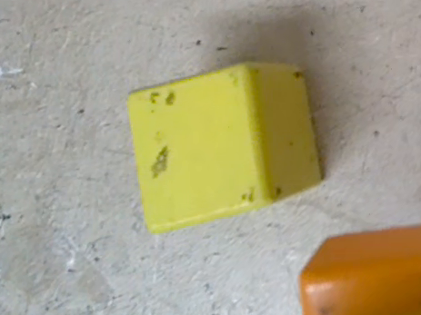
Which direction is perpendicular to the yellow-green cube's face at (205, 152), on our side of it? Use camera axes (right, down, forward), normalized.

x=-0.52, y=0.11, z=-0.85

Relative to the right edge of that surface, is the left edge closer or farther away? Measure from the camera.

farther away

